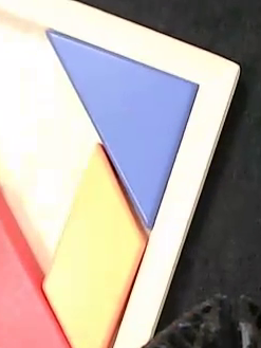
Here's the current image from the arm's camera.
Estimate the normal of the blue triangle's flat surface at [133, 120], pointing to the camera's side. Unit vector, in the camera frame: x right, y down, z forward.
[-0.24, -0.08, -0.97]
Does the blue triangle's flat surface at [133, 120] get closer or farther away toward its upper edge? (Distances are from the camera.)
Farther away.
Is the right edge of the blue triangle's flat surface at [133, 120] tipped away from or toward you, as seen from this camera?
Toward.
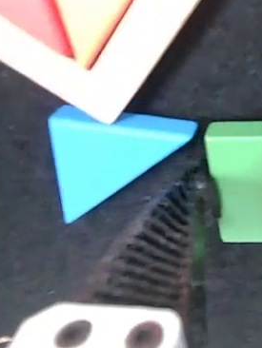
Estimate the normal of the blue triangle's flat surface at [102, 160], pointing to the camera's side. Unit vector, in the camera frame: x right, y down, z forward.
[-0.31, 0.59, -0.74]
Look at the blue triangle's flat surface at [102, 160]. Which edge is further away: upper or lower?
Lower.
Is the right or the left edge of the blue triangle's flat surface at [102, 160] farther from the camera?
Left.
